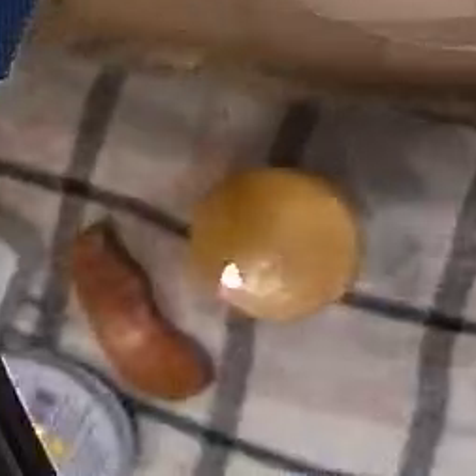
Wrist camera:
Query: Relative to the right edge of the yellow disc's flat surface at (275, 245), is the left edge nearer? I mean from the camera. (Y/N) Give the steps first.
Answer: Normal (right, down, forward): (-0.27, 0.16, -0.95)
Result: N
